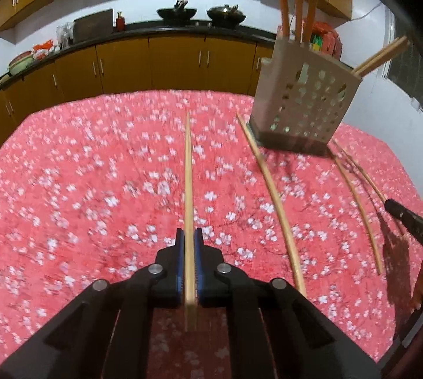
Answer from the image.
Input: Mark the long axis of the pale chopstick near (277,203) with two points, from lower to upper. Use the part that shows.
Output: (301,298) and (237,113)
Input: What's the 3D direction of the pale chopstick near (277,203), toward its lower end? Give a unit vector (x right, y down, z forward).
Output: x=0.12, y=0.79, z=-0.60
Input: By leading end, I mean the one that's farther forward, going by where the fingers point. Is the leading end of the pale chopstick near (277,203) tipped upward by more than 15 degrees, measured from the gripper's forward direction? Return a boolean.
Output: True
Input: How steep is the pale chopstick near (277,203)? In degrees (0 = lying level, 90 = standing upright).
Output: 0 degrees
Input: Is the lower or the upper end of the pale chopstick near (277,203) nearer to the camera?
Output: The lower end
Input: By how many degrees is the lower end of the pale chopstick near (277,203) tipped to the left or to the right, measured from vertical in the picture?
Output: To the right by 19 degrees
